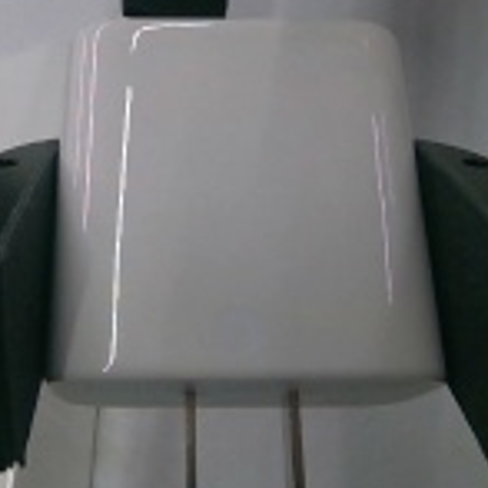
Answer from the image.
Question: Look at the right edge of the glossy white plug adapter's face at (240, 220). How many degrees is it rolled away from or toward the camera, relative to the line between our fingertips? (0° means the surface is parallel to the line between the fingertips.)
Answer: 1° away

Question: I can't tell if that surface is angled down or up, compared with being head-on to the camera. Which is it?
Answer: up

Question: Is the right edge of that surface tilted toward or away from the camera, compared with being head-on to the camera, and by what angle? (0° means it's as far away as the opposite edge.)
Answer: 7° away

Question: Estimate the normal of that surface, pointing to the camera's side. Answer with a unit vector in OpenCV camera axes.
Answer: [0.12, -0.36, -0.93]

